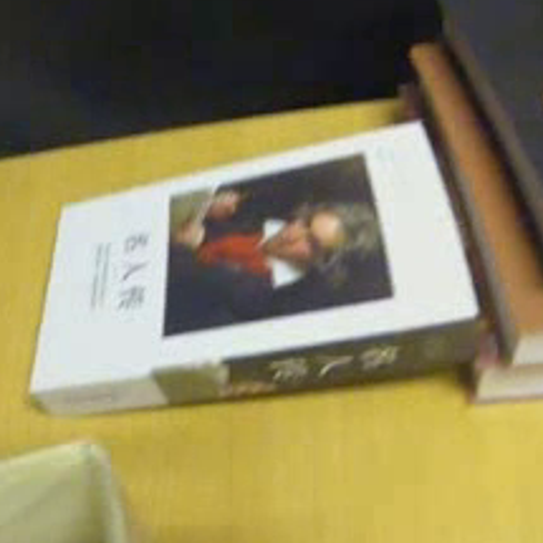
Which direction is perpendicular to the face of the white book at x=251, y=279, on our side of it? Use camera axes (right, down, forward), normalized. x=-0.29, y=-0.64, z=-0.72
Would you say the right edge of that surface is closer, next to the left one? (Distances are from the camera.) yep
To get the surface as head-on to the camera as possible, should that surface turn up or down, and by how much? turn it 41° down
